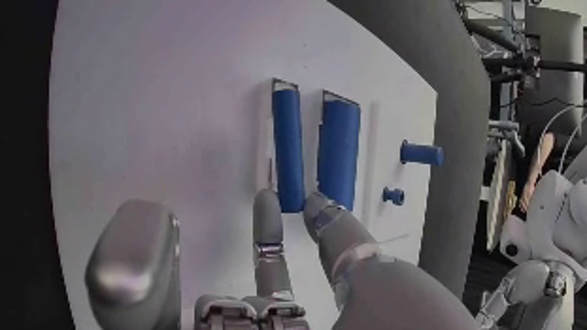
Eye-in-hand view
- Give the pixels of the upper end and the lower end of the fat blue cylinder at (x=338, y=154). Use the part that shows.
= (x=340, y=99) and (x=336, y=207)
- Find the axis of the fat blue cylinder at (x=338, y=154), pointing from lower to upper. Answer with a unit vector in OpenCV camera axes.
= (0.01, -1.00, -0.07)
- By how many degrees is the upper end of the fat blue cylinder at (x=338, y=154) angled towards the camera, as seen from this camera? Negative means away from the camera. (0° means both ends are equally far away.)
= 2
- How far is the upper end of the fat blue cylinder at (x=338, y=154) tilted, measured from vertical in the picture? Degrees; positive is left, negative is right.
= -2
